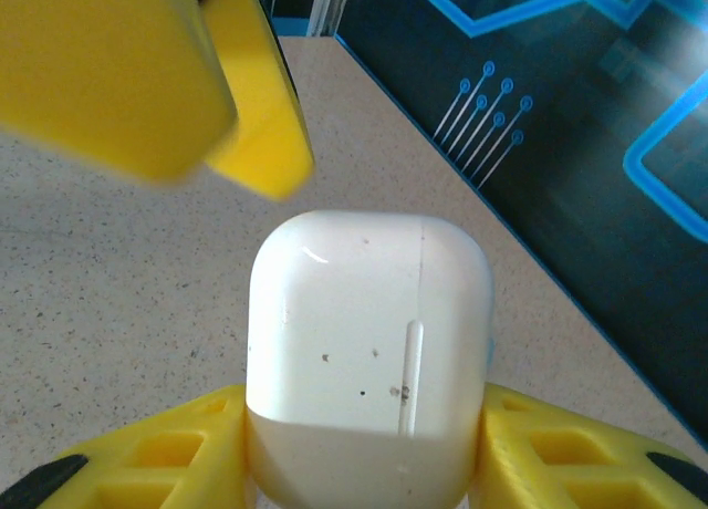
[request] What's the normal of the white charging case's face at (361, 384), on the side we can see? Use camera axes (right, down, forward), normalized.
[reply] x=-0.06, y=0.08, z=-0.99
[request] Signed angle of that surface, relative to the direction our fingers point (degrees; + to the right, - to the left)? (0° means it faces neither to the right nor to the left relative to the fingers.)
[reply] -3
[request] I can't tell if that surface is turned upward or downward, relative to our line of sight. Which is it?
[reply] down
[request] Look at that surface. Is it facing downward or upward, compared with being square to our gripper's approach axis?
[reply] up
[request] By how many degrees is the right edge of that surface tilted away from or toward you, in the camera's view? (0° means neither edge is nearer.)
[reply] toward by 3°
